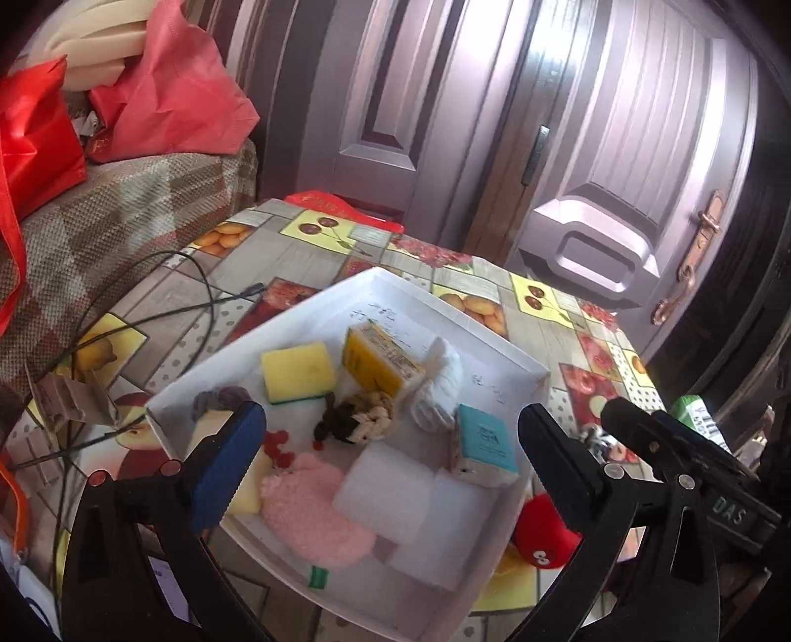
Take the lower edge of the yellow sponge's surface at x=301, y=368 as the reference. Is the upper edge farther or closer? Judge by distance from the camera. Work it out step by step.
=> Normal (right, down, forward): (0.28, -0.68, -0.68)
Result: farther
